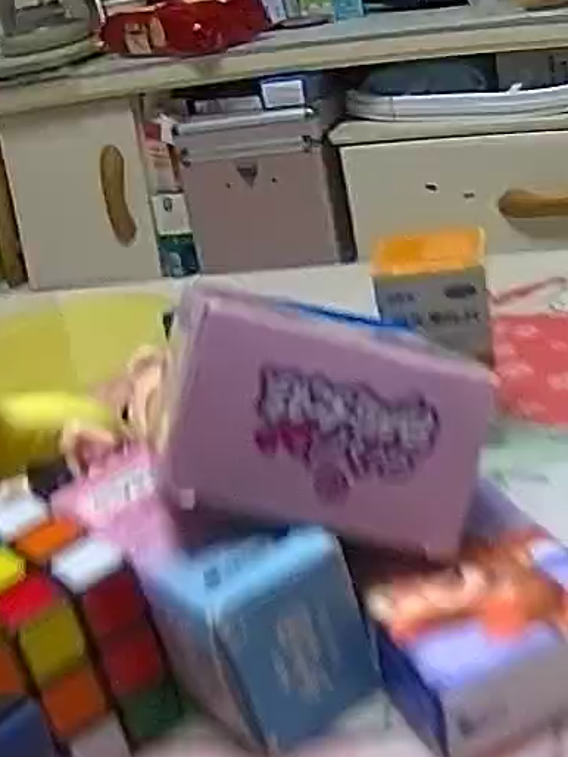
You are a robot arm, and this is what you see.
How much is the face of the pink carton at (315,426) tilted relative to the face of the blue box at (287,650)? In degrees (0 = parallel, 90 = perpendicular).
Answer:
24 degrees.
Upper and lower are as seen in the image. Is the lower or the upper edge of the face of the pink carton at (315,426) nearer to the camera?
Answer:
Upper.
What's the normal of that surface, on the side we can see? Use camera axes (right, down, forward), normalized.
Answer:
[0.08, 0.14, -0.99]
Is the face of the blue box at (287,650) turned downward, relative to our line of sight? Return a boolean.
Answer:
True
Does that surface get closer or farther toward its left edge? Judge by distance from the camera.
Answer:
Closer.
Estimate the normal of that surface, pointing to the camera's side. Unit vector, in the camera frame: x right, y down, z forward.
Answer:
[0.47, 0.14, -0.87]
